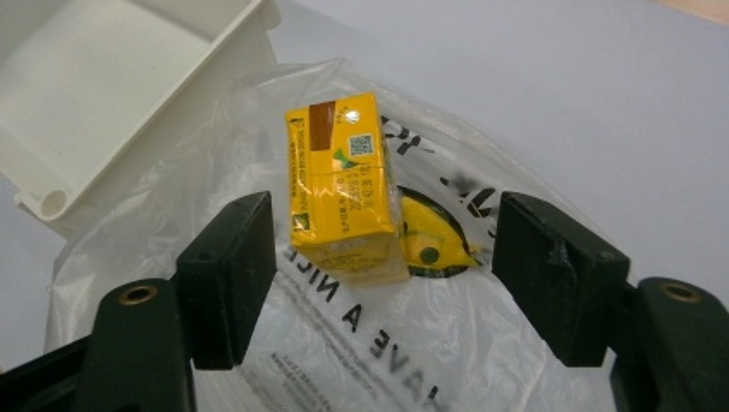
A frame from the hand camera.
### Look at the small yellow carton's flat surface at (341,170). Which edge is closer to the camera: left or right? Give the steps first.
Normal (right, down, forward): (-0.15, -0.35, -0.92)
Result: the right edge

